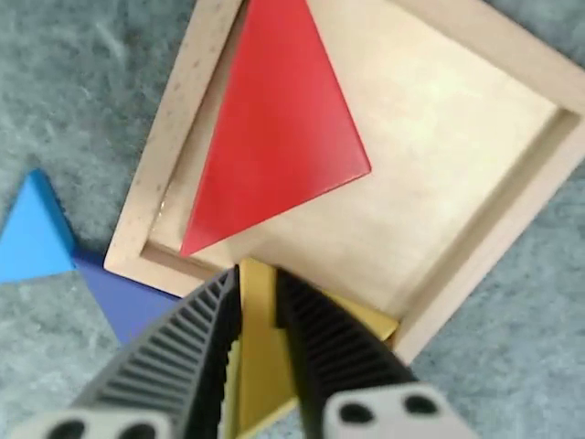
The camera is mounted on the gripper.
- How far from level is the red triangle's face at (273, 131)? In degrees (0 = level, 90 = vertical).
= 2 degrees.
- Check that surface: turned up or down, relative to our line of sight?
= Down.
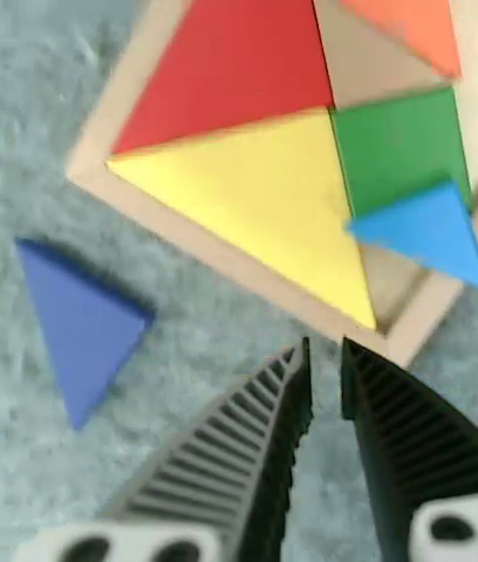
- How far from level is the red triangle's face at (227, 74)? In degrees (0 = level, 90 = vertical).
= 2 degrees.
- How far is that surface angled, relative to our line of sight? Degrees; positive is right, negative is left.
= -17
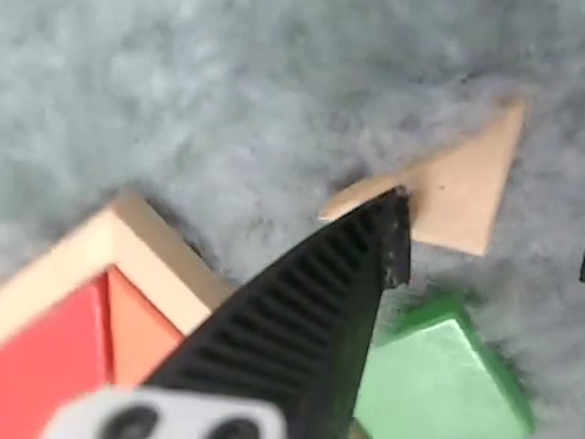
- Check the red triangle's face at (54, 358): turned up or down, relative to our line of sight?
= Down.
